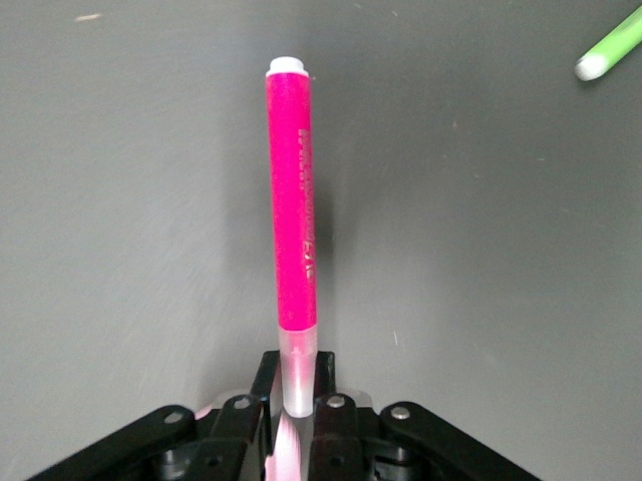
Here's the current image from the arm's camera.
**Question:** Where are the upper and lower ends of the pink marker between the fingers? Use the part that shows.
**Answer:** [285, 57] and [302, 417]

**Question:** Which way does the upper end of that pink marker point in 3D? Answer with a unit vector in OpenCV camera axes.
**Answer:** (-0.03, -0.99, -0.17)

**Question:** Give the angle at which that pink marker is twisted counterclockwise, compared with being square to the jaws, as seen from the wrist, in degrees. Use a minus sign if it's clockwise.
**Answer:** 1

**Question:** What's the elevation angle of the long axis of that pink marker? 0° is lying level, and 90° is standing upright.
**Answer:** 2°

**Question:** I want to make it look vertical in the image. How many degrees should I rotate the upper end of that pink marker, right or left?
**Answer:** turn it 3° right

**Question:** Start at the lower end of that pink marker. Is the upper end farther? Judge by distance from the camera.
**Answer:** no

